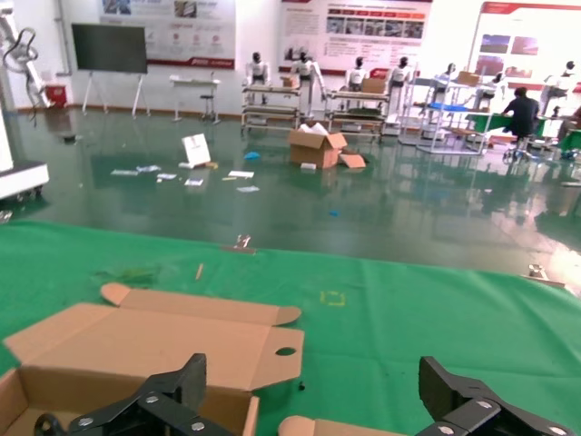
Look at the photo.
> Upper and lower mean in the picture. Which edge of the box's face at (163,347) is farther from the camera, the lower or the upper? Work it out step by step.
Normal (right, down, forward): x=0.08, y=-0.99, z=-0.09
Result: upper
